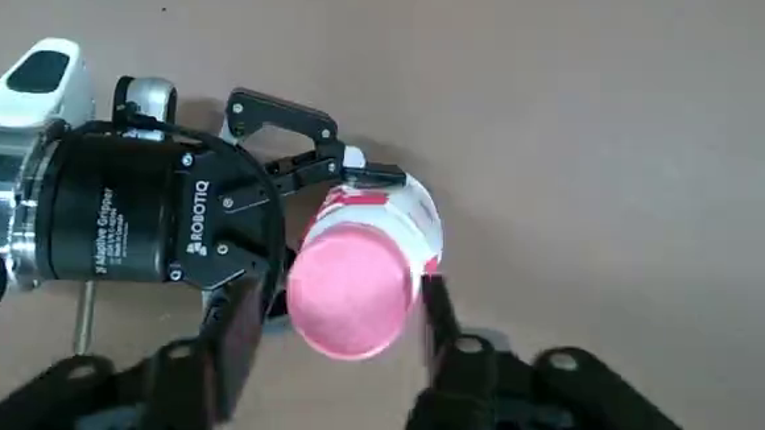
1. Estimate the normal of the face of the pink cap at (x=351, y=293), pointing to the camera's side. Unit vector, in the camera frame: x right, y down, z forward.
[-0.03, 0.03, -1.00]
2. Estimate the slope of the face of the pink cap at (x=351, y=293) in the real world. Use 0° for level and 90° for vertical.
2°
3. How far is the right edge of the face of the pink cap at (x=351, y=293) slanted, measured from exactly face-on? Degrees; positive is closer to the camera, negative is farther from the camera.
5
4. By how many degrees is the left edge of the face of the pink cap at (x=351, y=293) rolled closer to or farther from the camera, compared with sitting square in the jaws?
3° farther
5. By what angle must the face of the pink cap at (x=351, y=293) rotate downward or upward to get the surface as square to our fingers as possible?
Turn it 16° down
